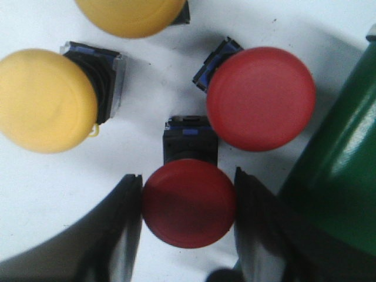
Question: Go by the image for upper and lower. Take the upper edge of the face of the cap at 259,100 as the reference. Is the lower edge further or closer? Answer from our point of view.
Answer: Further.

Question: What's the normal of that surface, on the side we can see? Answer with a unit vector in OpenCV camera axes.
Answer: (-0.01, 0.35, -0.94)

